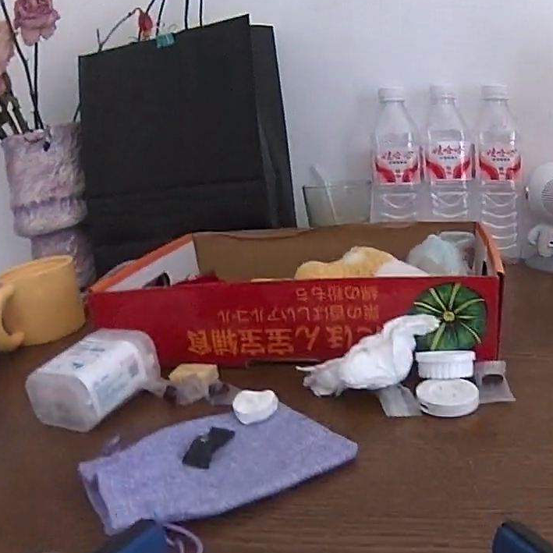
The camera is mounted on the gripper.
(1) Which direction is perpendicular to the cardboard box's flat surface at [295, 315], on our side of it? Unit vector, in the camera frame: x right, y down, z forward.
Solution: (-0.25, 0.32, -0.92)
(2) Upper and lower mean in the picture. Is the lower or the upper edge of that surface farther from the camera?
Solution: the lower edge
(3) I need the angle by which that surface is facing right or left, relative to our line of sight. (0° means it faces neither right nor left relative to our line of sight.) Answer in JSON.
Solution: {"direction": "left", "degrees": 14}
